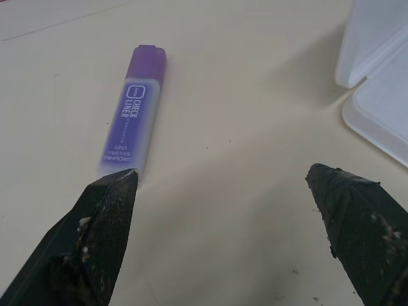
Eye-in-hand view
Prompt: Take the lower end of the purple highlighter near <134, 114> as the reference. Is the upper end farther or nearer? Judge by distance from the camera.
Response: farther

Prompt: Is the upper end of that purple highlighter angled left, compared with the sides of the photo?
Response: no

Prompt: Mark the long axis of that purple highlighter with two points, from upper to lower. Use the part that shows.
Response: <153, 45> and <116, 180>

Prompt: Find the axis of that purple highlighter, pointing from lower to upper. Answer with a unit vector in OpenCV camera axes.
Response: x=0.08, y=-0.86, z=0.50

